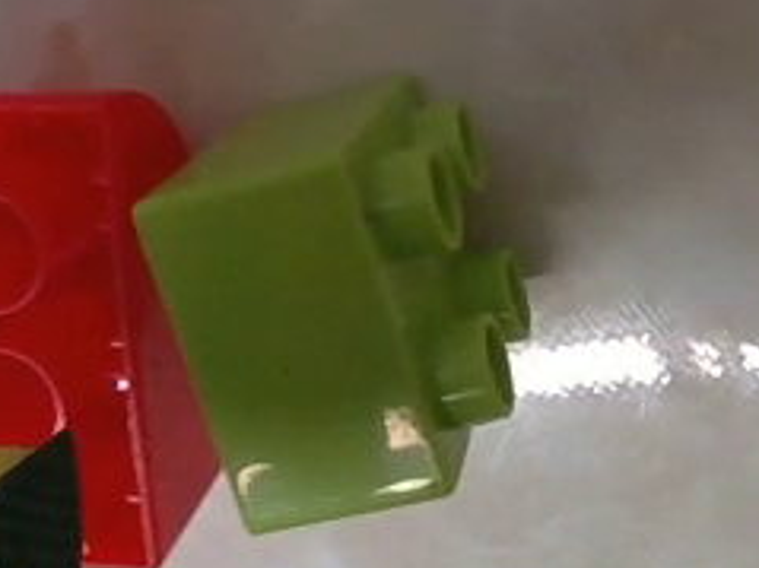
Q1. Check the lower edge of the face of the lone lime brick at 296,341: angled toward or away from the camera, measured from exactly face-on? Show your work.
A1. Normal (right, down, forward): (-0.22, 0.37, -0.90)
Result: away from the camera

